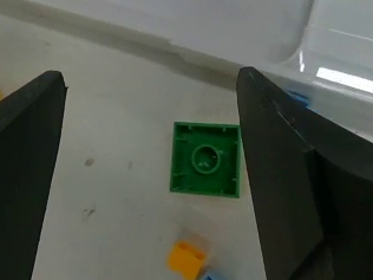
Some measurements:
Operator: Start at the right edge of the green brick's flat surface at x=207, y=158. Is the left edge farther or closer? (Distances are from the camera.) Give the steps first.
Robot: Normal (right, down, forward): x=-0.29, y=-0.09, z=-0.95
Result: Farther.
